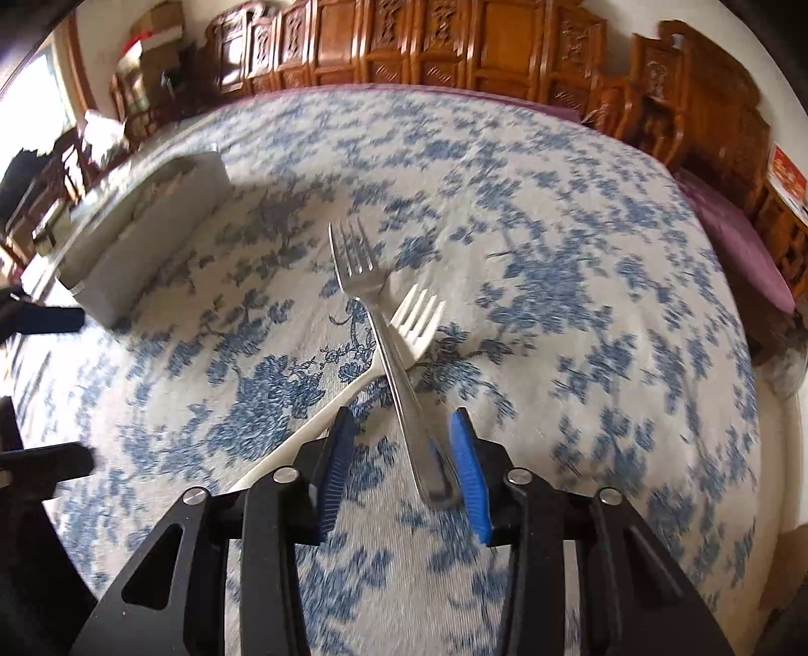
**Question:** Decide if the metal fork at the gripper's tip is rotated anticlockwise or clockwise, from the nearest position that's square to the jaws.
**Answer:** anticlockwise

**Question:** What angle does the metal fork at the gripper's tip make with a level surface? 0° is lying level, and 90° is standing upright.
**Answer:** 1 deg

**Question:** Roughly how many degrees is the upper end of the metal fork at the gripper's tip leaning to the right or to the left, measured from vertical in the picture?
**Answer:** 20 deg left

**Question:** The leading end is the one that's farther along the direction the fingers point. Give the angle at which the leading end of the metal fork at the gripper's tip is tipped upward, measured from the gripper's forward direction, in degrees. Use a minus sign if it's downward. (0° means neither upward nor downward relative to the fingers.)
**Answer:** 42

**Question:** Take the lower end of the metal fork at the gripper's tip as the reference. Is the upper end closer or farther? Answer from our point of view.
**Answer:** farther

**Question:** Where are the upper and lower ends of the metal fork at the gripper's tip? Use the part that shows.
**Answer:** (340, 219) and (446, 507)

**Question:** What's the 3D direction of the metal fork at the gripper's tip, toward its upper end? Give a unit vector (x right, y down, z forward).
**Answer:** (-0.32, -0.78, 0.54)

